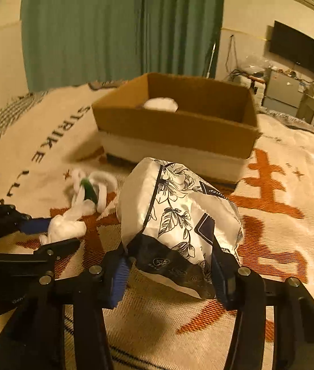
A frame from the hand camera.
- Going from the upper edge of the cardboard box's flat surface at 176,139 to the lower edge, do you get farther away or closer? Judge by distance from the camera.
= farther away
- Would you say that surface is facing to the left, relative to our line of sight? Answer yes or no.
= yes
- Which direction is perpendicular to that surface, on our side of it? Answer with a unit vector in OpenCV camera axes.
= (-0.33, 0.72, -0.61)
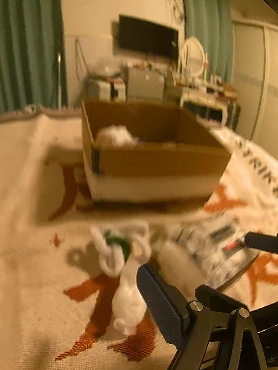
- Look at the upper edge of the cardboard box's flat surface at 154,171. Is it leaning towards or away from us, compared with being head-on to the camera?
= towards us
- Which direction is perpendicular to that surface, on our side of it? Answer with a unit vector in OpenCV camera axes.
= (0.29, 0.64, -0.71)
